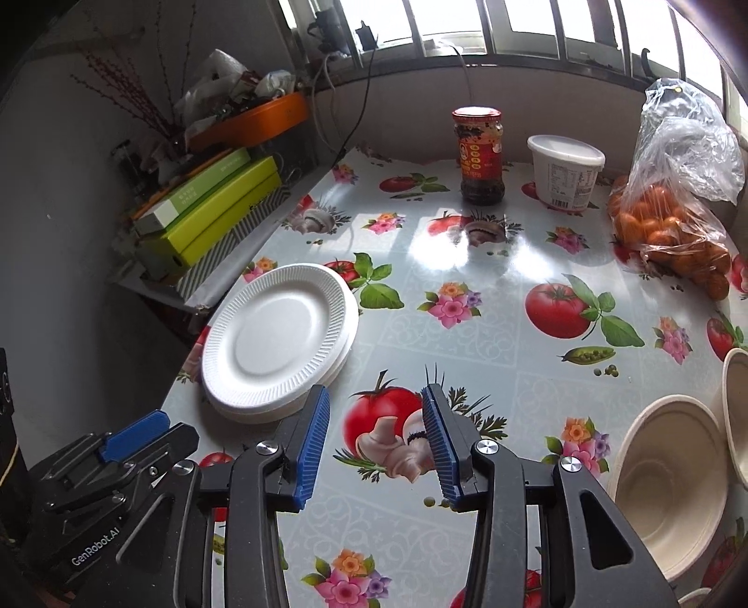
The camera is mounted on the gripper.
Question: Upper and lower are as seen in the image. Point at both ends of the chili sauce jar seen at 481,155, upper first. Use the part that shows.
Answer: 476,106 and 483,205

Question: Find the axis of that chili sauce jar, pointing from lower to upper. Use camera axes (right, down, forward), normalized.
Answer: (-0.23, -0.68, -0.70)

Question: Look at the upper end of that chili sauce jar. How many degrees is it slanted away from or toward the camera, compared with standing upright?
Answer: away from the camera by 1°

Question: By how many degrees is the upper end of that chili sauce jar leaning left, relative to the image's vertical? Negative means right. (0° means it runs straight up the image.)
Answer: 4

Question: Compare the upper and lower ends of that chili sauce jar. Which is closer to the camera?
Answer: the upper end

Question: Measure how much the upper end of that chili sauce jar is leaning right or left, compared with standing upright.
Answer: 0°

